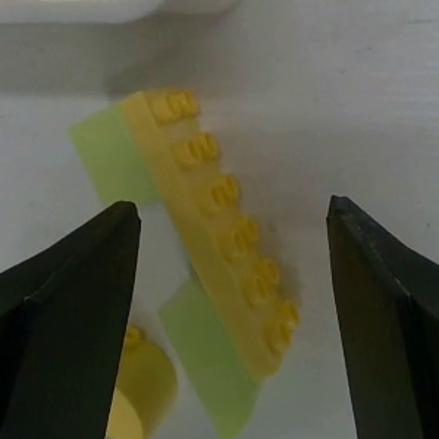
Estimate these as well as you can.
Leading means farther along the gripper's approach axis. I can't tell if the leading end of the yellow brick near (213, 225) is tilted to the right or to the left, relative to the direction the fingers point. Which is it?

To the left

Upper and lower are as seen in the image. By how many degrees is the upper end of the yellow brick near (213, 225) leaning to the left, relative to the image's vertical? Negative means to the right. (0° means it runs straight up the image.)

26

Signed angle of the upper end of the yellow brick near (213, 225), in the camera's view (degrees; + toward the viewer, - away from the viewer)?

8

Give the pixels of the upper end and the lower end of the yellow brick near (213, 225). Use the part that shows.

(147, 88) and (282, 368)

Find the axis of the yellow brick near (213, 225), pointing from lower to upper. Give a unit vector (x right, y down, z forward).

x=-0.44, y=-0.89, z=-0.12

